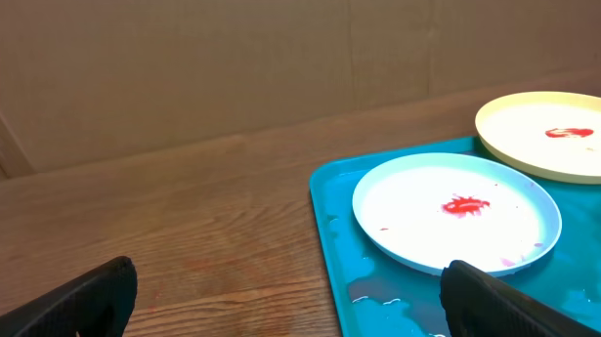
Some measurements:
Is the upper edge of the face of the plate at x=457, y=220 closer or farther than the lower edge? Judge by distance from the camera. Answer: Farther.
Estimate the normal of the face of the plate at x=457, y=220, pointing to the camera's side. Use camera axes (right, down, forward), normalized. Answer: (-0.16, -0.81, -0.56)
